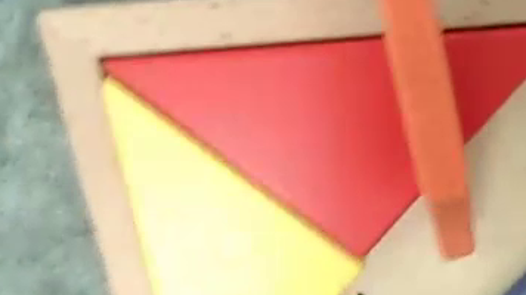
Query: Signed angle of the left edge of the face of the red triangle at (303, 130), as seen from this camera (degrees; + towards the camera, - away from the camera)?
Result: -4
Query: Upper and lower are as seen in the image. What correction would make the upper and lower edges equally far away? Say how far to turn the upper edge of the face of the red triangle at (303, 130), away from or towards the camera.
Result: turn it 12° away from the camera
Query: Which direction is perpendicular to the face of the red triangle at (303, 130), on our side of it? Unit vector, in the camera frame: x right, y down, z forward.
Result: x=-0.13, y=0.23, z=-0.96
